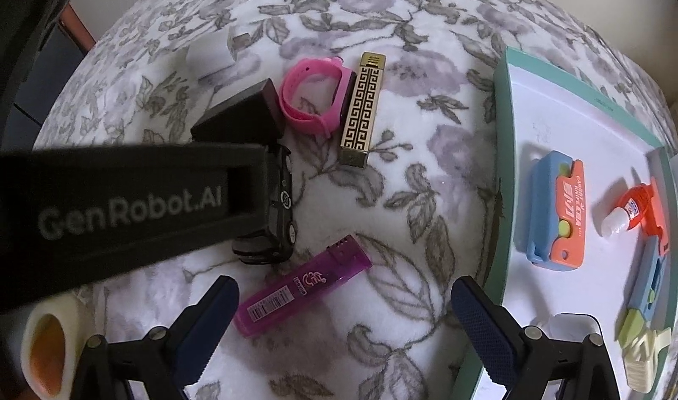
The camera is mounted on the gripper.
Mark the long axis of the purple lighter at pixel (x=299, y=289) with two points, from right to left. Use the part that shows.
(x=361, y=247) and (x=237, y=328)
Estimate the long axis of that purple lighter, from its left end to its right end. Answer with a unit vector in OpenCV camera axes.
(0.82, -0.56, 0.09)
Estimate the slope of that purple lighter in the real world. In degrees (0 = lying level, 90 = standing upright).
1 deg
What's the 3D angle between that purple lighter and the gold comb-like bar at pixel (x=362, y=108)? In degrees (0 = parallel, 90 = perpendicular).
44 deg
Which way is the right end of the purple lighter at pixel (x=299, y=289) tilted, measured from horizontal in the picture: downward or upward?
Upward
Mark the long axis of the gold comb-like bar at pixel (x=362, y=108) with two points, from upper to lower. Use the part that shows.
(x=374, y=52) and (x=350, y=165)
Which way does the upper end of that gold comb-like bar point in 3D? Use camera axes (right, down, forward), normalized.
(0.20, -0.94, 0.29)
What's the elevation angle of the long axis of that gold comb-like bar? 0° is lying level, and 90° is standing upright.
1 deg
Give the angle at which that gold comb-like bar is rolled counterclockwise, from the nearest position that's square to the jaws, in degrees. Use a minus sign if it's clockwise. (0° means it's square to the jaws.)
-13
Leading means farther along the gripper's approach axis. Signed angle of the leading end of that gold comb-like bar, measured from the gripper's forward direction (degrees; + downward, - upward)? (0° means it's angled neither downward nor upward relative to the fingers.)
-58
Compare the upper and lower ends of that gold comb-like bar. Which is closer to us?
The lower end
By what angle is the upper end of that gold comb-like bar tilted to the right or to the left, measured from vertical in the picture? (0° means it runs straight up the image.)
To the right by 12 deg
